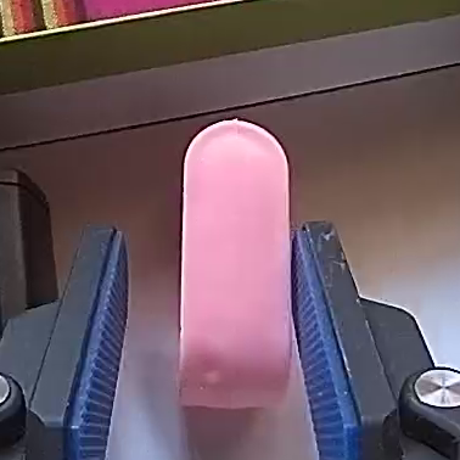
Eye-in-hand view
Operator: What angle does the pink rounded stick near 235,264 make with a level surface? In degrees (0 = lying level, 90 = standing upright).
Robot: 9 deg
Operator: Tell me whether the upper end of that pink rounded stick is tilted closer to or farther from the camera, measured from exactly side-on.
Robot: Farther
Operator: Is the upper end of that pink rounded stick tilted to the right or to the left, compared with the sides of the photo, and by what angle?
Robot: 0 deg
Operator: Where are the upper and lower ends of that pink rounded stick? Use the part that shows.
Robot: 235,119 and 235,408
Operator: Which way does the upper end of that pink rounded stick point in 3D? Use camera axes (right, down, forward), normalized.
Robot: [0.00, -0.97, 0.23]
